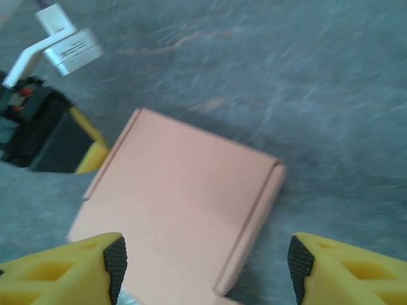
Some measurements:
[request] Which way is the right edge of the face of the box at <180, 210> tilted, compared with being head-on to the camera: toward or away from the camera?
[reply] toward
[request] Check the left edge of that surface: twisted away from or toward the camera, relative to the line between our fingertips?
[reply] away
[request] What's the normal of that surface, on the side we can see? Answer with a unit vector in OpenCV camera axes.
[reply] [-0.33, -0.31, -0.89]
